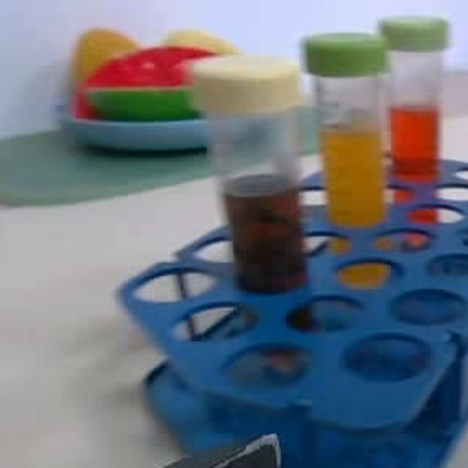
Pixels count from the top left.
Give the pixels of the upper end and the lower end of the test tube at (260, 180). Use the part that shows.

(246, 56) and (273, 292)

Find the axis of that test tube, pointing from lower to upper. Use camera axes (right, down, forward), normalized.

x=-0.10, y=-0.91, z=-0.41

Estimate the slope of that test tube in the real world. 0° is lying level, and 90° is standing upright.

86 degrees

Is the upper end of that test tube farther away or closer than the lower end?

closer

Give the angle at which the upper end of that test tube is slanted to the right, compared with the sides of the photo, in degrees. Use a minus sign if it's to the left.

-7

